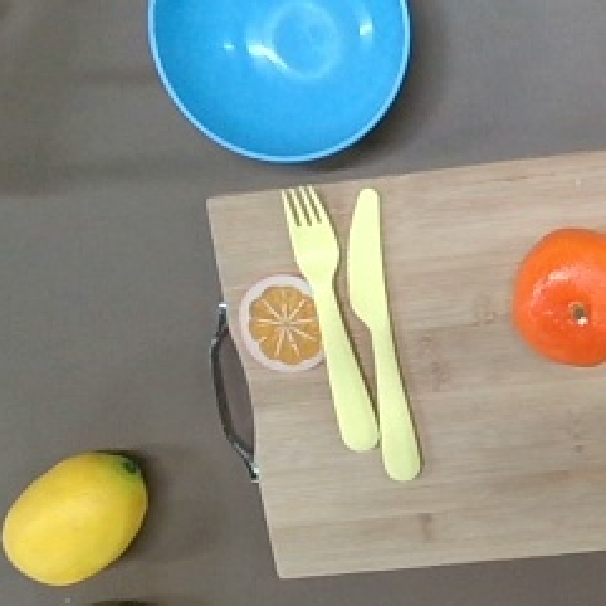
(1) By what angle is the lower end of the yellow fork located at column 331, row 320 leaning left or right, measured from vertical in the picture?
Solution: Right by 14°
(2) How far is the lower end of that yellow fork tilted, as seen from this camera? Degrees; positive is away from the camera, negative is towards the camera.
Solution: 8
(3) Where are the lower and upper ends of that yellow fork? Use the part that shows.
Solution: column 364, row 452 and column 299, row 187
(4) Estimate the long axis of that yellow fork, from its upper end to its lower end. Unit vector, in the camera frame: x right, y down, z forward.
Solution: [0.23, 0.97, 0.11]
